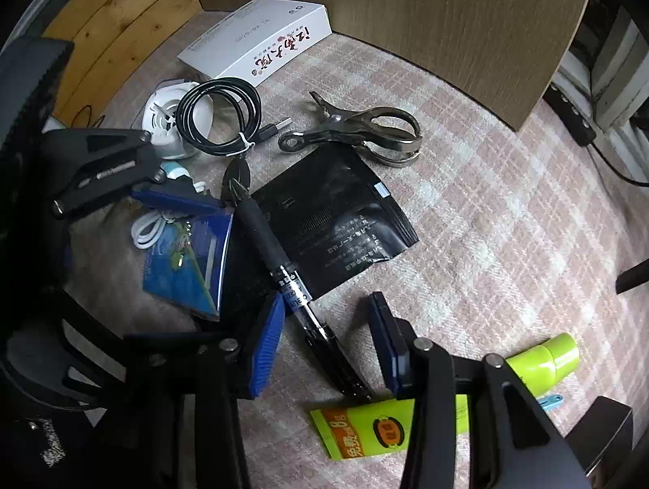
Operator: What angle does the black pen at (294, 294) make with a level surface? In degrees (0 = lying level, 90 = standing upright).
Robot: 6 degrees
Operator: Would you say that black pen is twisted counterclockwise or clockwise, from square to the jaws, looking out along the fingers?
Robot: CCW
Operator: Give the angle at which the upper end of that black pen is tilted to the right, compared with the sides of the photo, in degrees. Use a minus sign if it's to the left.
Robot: -30
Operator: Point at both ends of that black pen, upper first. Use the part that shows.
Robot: (232, 178) and (364, 403)
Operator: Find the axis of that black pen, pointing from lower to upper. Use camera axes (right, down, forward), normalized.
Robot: x=-0.51, y=-0.84, z=0.17
